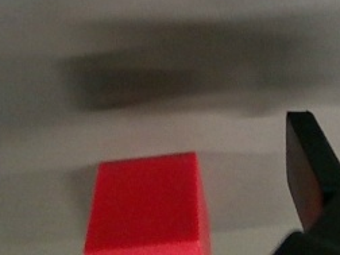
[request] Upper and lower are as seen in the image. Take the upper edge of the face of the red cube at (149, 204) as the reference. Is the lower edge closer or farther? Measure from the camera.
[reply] Closer
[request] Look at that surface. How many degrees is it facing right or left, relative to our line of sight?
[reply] 13 deg left
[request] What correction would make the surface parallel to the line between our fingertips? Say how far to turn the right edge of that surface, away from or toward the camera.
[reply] Turn it 8 deg away from the camera
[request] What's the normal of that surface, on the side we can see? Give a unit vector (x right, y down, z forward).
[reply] [-0.16, -0.67, -0.73]
